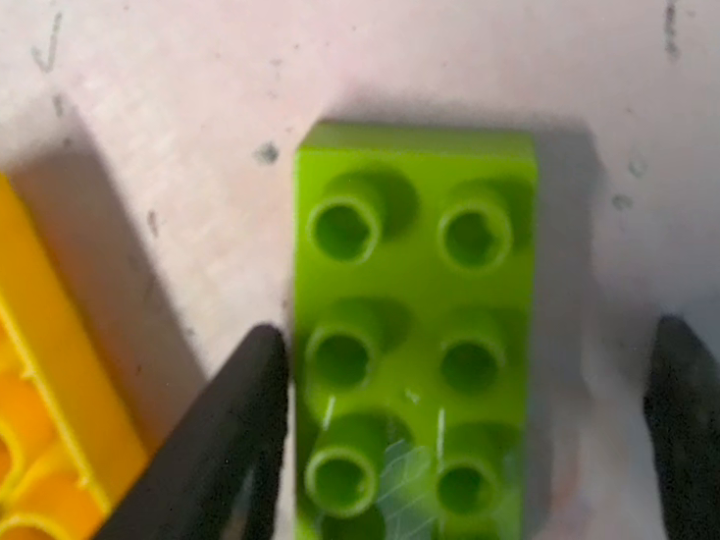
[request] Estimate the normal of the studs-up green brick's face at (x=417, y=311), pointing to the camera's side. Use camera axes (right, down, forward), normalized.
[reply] [-0.13, 0.43, -0.89]
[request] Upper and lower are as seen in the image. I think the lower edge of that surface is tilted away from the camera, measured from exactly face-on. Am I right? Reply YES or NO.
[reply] YES
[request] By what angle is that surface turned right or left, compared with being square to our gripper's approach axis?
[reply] Left by 1°
